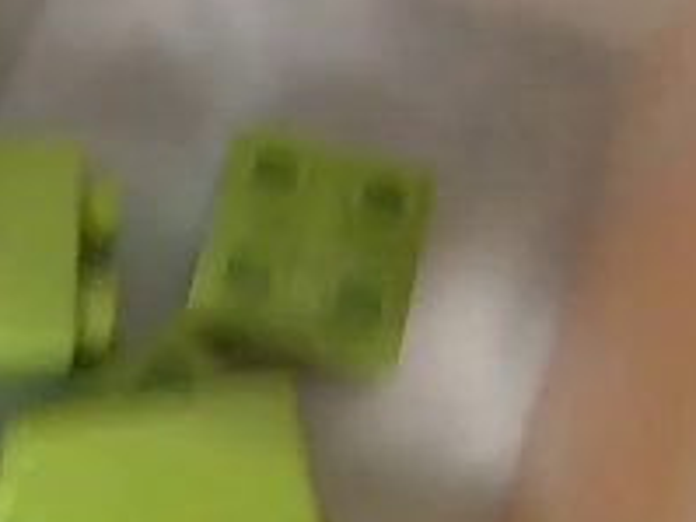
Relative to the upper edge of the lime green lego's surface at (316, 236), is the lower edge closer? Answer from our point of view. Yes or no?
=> Yes.
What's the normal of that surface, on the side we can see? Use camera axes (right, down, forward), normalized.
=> (0.13, -0.22, -0.97)
